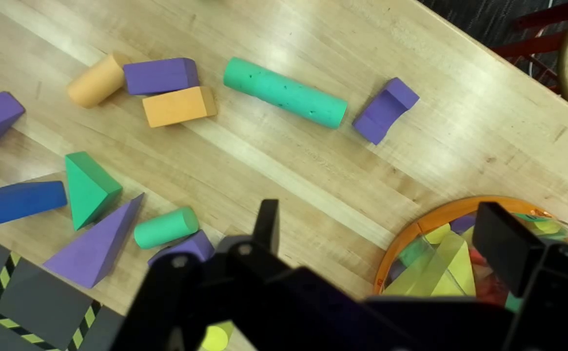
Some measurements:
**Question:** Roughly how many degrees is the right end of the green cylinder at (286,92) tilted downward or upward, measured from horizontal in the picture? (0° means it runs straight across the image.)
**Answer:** Downward by 23 degrees

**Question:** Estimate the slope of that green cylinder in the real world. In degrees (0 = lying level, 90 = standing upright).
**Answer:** 3 degrees

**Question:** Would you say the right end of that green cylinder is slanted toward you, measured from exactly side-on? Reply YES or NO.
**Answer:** YES

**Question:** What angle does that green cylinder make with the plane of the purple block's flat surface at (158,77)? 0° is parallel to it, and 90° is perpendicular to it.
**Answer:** 4 degrees

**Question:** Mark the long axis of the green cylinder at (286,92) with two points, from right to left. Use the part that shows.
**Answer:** (343,117) and (226,67)

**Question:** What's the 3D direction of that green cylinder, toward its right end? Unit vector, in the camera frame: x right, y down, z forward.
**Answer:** x=0.91, y=0.40, z=-0.10

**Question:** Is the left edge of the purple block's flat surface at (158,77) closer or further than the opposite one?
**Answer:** Further

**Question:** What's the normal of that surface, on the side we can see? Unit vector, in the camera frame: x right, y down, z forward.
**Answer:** x=-0.10, y=0.17, z=-0.98

